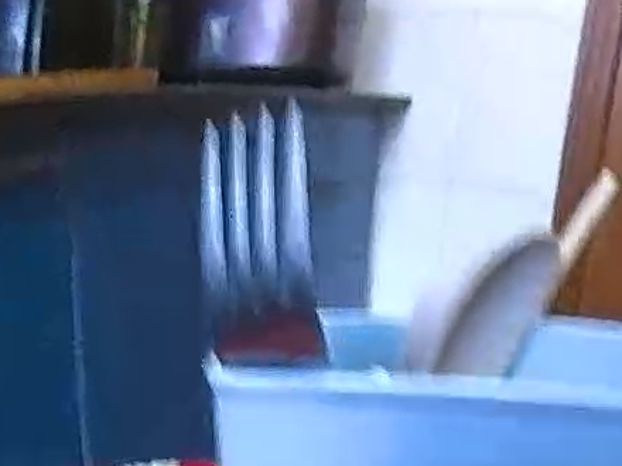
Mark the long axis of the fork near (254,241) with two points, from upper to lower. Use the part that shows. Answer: (245,109) and (268,373)
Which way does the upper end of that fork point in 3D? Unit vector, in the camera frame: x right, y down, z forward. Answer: x=-0.11, y=-0.99, z=0.02
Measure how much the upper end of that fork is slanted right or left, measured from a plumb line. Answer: left by 5 degrees
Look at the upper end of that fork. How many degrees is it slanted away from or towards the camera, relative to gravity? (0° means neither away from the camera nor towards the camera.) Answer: away from the camera by 8 degrees
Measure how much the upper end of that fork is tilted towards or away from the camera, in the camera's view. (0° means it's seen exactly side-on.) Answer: away from the camera by 1 degree
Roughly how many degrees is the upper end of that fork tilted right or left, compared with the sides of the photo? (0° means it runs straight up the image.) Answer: left by 5 degrees
